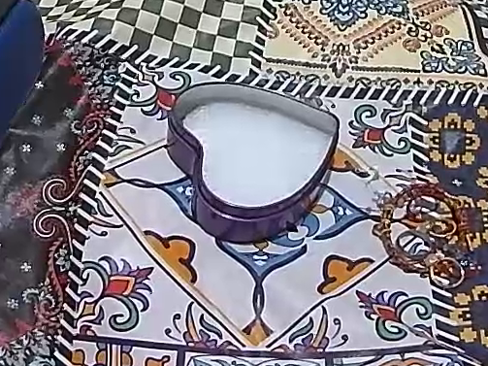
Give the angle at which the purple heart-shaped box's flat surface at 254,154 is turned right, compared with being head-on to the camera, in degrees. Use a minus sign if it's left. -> 14
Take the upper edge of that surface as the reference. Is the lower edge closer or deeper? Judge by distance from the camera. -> closer
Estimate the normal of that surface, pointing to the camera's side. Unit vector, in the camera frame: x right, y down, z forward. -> x=0.18, y=-0.53, z=-0.83
